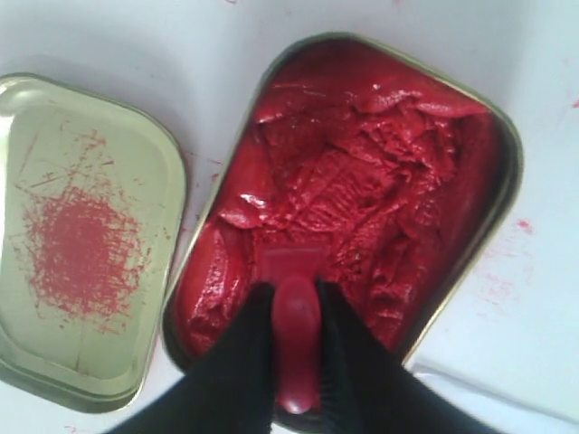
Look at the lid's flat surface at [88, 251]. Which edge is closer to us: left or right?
right
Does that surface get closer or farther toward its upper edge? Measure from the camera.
closer
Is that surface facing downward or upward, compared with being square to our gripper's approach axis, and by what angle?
5° up
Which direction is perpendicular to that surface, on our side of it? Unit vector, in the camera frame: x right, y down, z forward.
(-0.16, 0.31, -0.94)
